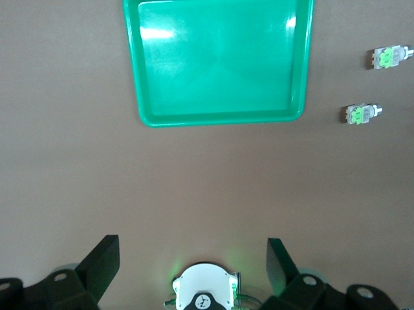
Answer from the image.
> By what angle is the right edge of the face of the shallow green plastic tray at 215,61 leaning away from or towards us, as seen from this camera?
2° away
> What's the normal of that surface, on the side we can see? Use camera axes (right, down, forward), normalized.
[0.00, 0.39, -0.92]
